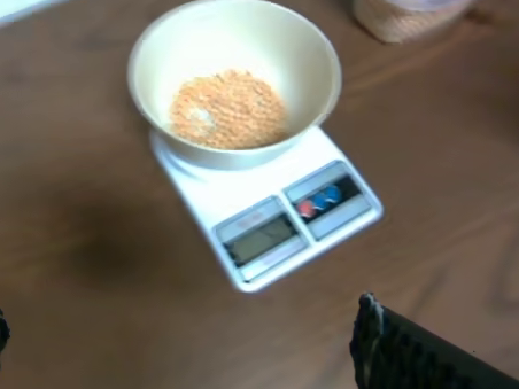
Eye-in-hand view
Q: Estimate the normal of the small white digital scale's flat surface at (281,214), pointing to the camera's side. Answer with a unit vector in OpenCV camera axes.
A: x=0.20, y=-0.36, z=-0.91
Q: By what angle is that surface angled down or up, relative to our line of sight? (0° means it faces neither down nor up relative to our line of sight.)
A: 19° up
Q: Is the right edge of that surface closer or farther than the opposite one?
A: farther
